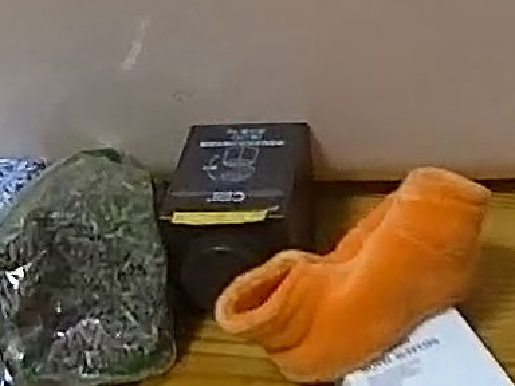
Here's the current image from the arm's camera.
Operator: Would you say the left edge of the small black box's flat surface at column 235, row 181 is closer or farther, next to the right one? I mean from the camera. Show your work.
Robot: Normal (right, down, forward): [-0.13, -0.78, -0.61]
Result: Farther.
